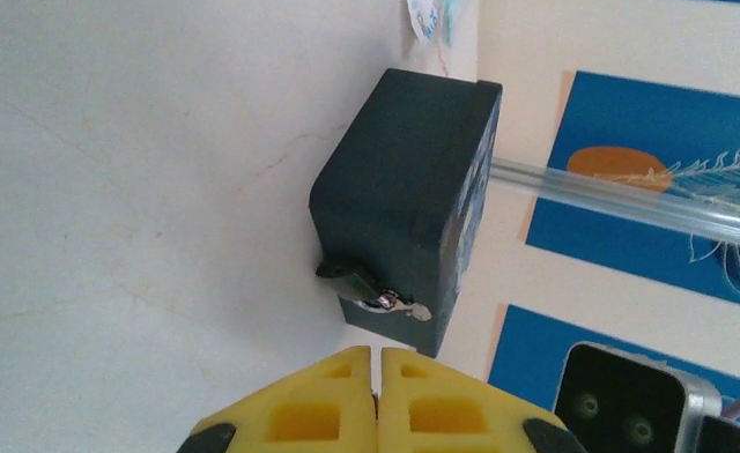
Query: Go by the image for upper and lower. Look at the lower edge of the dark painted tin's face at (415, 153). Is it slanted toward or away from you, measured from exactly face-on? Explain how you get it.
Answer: Normal (right, down, forward): [-0.13, -0.58, -0.80]
Result: toward
